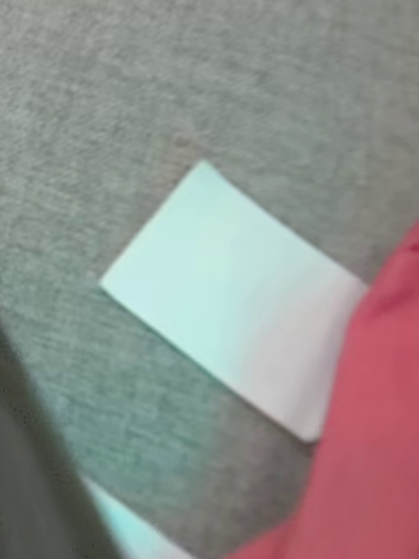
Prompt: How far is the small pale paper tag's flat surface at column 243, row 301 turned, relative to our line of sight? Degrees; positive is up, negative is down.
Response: 16

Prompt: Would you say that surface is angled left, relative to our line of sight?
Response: no

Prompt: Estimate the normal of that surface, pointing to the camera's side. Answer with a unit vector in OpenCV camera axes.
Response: [0.43, -0.27, -0.86]

